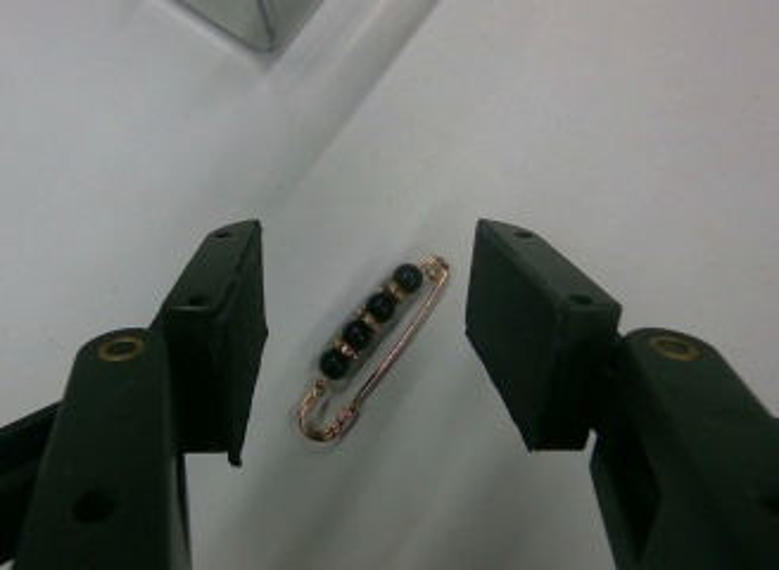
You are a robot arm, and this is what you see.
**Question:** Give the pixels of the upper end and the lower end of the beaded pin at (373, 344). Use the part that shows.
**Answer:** (436, 253) and (308, 435)

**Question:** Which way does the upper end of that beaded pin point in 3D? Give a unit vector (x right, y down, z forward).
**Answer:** x=0.57, y=-0.82, z=0.10

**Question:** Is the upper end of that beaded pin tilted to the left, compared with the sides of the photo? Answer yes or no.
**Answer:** No.

